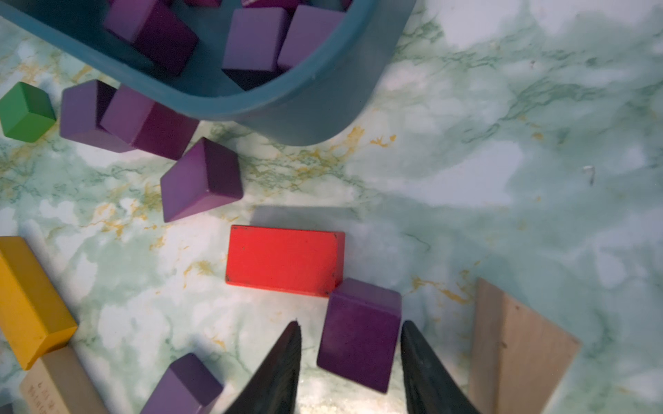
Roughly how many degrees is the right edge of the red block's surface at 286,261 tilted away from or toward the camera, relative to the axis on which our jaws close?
Toward the camera by 11°.

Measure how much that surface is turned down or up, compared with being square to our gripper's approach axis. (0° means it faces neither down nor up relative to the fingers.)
Up by 34°.

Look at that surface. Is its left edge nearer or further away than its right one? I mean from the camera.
Further away.

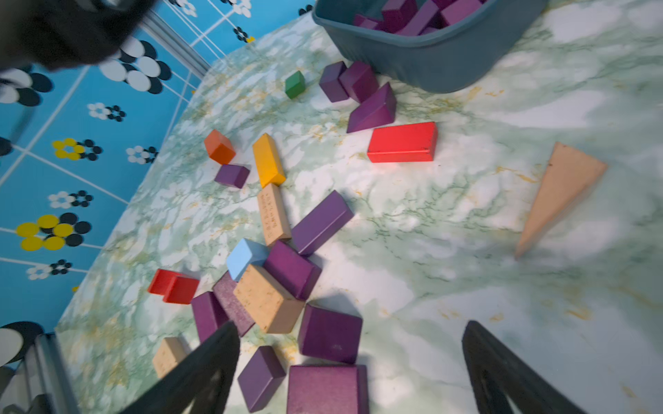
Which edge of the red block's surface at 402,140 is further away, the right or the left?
The left edge.

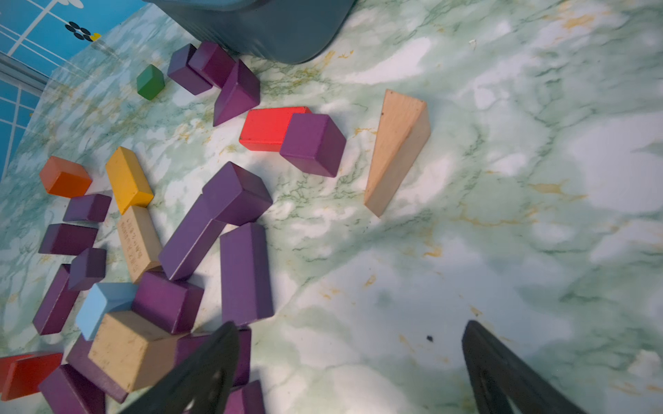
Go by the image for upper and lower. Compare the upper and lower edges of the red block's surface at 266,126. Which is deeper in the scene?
The upper edge.

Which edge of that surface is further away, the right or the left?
The left edge.

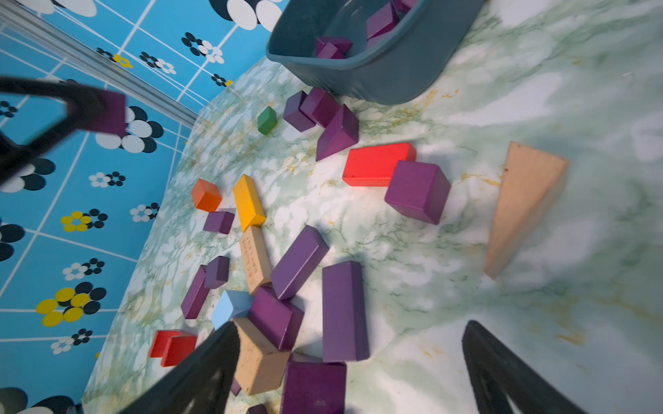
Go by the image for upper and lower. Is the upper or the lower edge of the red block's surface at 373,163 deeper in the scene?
The upper edge.

